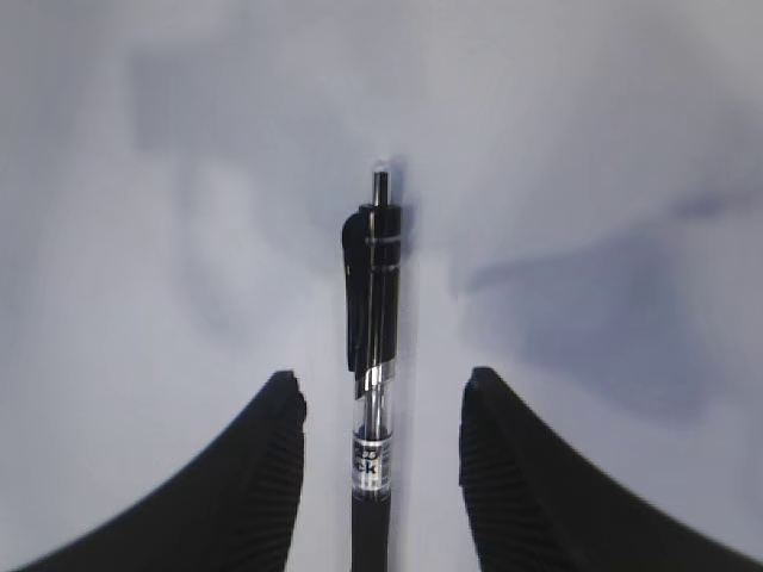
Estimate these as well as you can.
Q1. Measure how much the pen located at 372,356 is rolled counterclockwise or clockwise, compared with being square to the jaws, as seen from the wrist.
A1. clockwise by 1 deg

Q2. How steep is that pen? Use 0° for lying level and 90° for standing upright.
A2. 1 deg

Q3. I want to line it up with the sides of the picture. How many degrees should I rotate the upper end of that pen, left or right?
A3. turn it left by 1 deg

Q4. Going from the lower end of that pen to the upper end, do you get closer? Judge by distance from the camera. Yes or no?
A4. yes

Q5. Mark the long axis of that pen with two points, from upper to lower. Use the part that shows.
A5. 376,166 and 367,571

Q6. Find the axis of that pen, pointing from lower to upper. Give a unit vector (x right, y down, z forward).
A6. [0.02, -0.96, -0.28]

